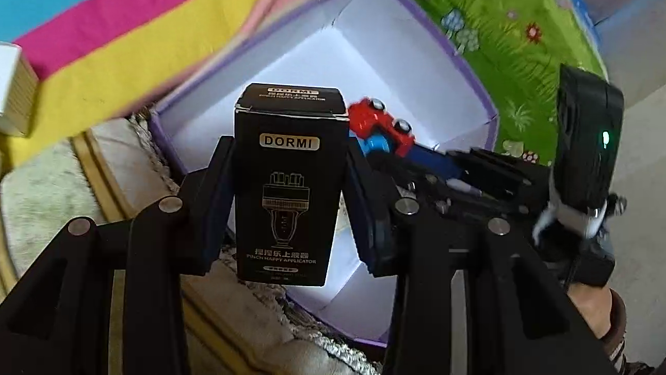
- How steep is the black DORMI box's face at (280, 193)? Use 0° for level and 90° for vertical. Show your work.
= Normal (right, down, forward): x=0.05, y=0.49, z=-0.87
Up: x=0.48, y=-0.11, z=-0.87
Result: 43 degrees.
